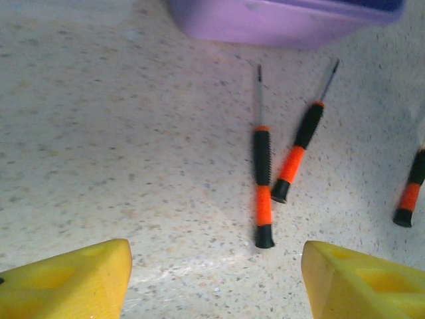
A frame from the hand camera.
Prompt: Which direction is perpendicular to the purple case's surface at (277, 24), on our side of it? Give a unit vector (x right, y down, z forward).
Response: [0.03, 0.99, 0.14]

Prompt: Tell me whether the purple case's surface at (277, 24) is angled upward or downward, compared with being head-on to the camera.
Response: downward

